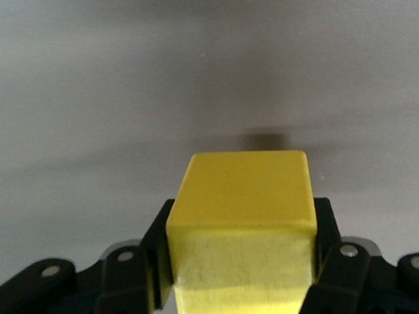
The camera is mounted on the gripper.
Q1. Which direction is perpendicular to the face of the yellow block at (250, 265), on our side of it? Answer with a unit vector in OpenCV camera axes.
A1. (-0.17, 0.43, -0.88)

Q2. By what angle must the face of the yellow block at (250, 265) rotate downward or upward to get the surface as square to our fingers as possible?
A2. turn it up by 7°

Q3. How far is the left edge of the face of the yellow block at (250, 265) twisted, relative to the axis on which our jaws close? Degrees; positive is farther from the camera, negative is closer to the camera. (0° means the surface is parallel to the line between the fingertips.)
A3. 2

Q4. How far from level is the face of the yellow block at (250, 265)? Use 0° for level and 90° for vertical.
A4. 4°

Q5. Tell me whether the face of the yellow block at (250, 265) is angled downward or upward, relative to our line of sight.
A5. down

